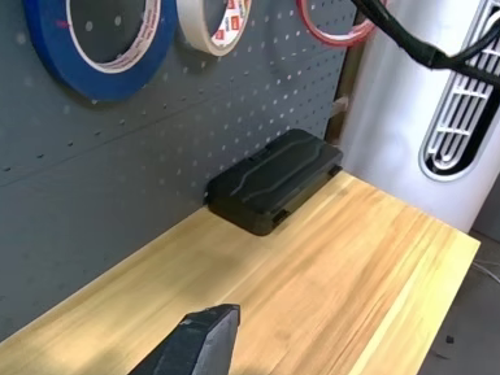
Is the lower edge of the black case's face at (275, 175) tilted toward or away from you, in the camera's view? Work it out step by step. Normal (right, down, forward): [0.19, -0.79, -0.58]
Result: Toward
